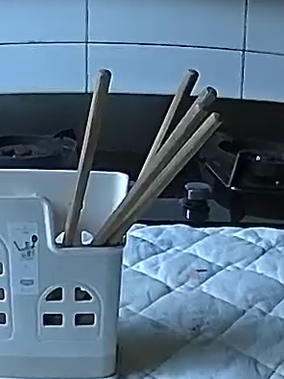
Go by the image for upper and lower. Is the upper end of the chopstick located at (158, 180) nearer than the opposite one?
Yes.

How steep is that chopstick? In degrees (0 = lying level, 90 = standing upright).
49°.

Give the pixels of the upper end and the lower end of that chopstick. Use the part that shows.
(218, 116) and (97, 245)

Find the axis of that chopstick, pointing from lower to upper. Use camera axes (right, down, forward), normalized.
x=0.54, y=-0.59, z=-0.60

